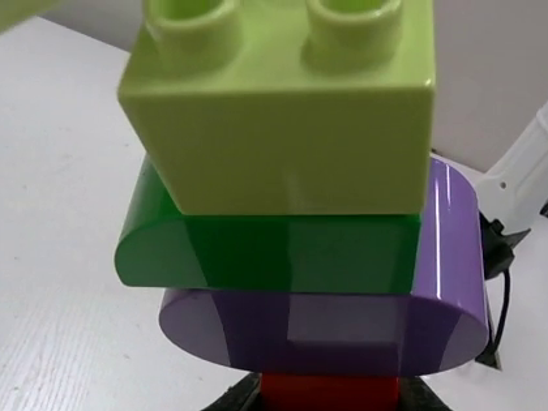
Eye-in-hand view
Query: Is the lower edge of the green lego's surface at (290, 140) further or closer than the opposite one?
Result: further
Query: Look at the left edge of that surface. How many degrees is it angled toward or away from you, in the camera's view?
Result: away by 6 degrees
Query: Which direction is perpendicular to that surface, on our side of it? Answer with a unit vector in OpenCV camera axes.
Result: [-0.09, 0.76, -0.65]
